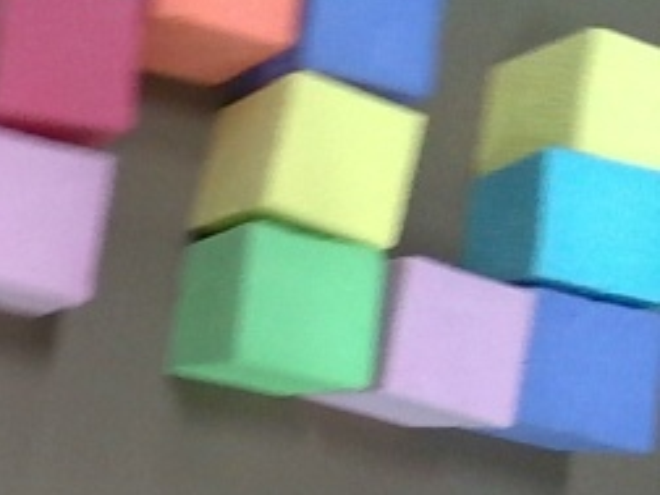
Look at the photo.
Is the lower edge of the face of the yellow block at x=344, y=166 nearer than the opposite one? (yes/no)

Yes.

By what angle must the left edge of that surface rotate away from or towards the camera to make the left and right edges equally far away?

Turn it 34° away from the camera.

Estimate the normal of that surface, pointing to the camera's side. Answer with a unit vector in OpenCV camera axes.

[0.55, -0.12, -0.83]

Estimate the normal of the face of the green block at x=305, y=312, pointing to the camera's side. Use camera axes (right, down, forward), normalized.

[0.55, -0.16, -0.82]

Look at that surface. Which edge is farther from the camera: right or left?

The right edge.

